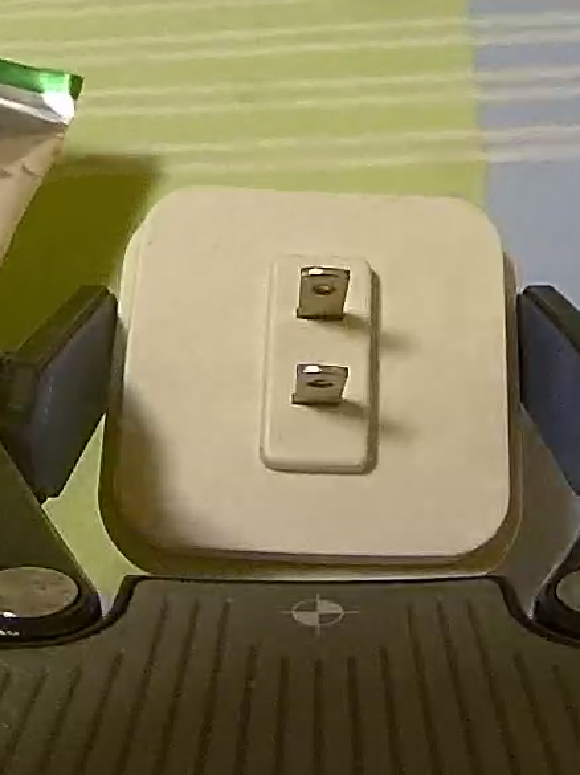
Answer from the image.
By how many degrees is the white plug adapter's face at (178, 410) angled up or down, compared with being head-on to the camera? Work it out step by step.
Normal (right, down, forward): x=0.01, y=-0.33, z=-0.94
Result: 18° up

